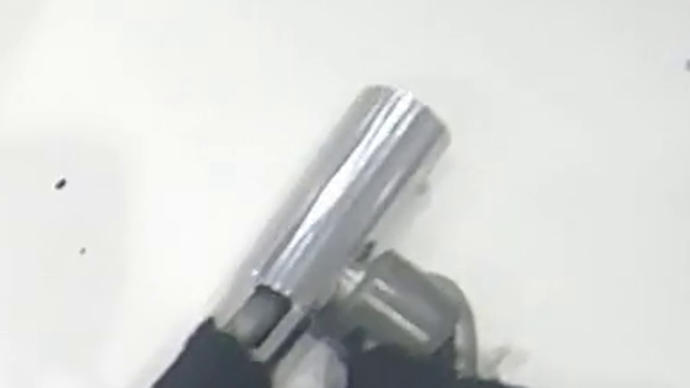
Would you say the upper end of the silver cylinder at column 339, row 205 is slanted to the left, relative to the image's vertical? no
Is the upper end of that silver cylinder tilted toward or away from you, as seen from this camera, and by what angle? away by 23°
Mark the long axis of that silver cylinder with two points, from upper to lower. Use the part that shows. column 419, row 100 and column 267, row 300
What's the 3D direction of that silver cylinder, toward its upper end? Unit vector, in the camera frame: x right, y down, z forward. (0.54, -0.74, 0.39)
